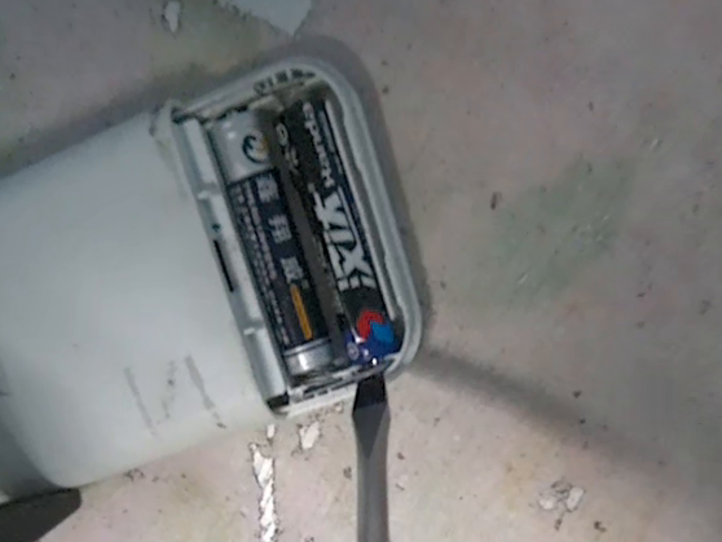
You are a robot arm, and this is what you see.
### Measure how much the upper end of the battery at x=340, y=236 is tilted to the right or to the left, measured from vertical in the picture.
19 degrees left

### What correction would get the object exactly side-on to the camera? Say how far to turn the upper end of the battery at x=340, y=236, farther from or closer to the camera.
turn it 10 degrees closer to the camera

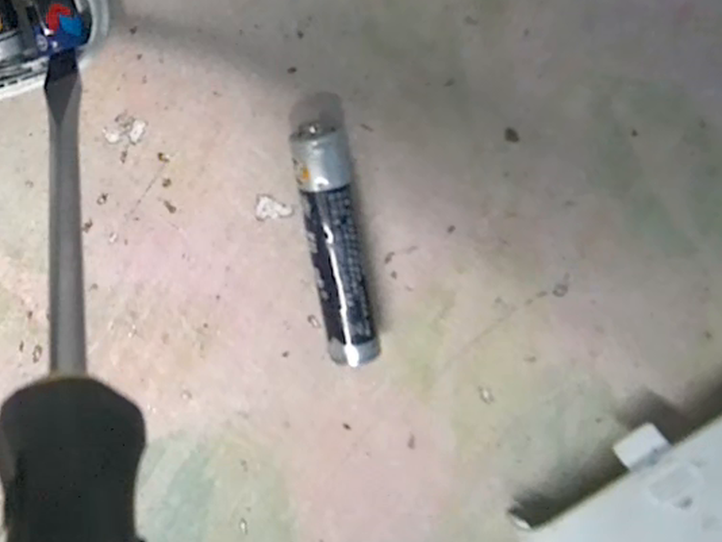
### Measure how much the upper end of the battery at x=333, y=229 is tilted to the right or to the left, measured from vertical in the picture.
9 degrees left

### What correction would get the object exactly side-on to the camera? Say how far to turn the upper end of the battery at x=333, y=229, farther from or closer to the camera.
turn it 17 degrees farther from the camera

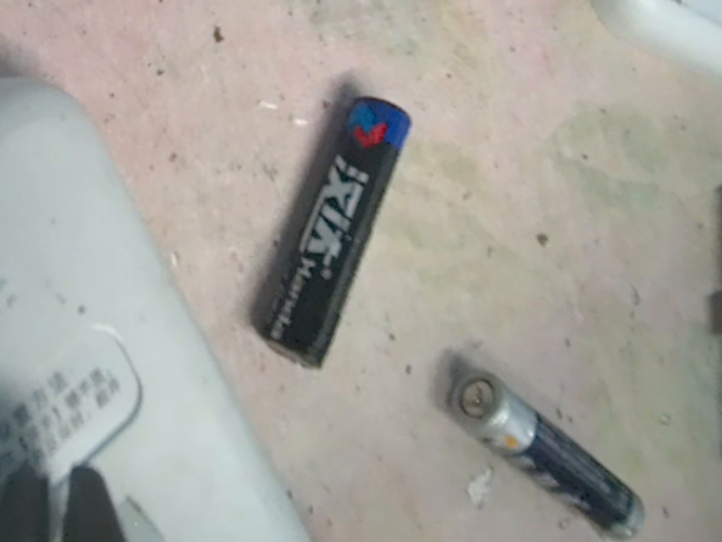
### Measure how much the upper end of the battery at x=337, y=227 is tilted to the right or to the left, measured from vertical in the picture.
21 degrees right

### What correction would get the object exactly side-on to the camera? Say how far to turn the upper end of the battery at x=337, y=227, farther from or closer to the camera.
turn it 14 degrees closer to the camera

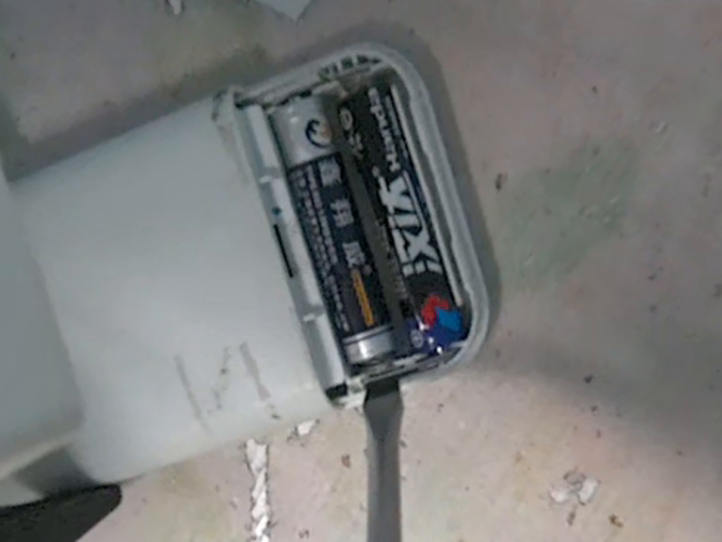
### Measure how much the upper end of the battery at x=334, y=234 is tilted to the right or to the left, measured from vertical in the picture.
18 degrees left

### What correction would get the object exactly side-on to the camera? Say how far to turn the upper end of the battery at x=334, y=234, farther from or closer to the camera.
turn it 9 degrees closer to the camera

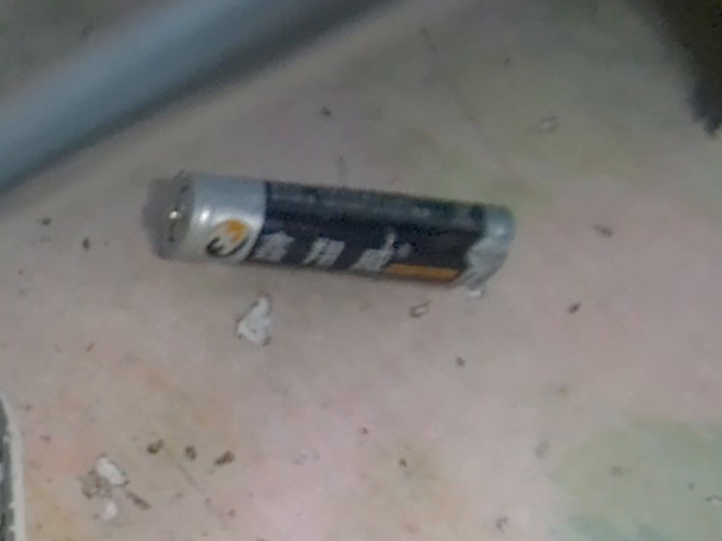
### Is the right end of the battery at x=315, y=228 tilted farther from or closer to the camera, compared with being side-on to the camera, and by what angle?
26 degrees farther

